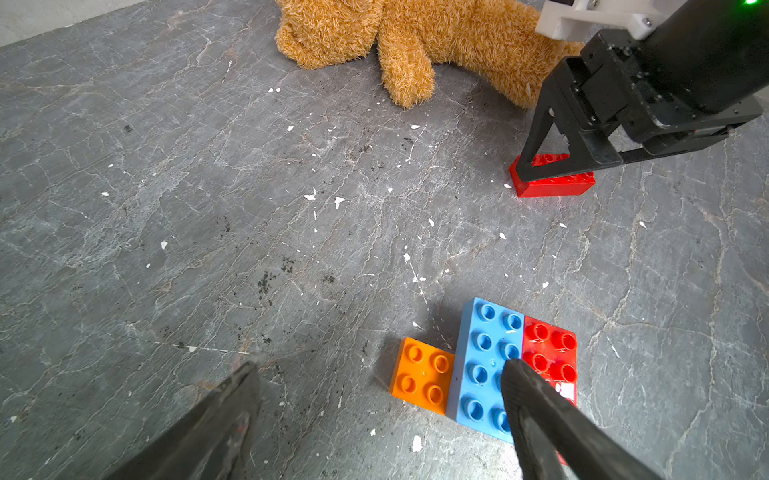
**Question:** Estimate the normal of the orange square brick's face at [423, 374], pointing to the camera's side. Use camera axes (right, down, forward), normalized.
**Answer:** (0.10, -0.39, -0.92)

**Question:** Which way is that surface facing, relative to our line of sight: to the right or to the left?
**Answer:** right

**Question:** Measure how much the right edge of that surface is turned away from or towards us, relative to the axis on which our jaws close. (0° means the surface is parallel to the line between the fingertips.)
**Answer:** away by 6°

